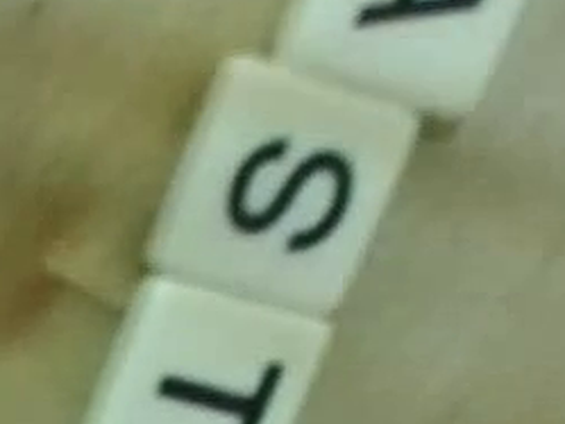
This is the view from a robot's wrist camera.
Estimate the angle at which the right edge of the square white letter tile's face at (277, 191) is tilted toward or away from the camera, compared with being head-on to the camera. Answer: Away from the camera by 28°.
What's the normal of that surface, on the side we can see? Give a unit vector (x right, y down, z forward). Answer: [0.47, 0.14, -0.87]
